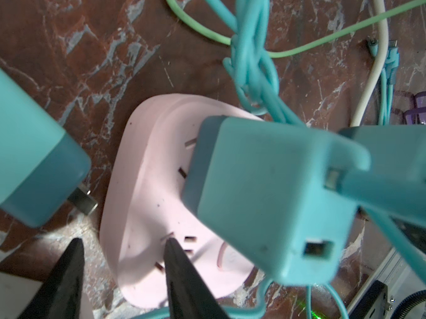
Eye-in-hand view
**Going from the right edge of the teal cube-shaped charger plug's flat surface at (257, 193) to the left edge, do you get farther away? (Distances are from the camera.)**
Yes.

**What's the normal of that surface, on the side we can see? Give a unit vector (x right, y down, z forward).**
[-0.67, -0.07, -0.74]

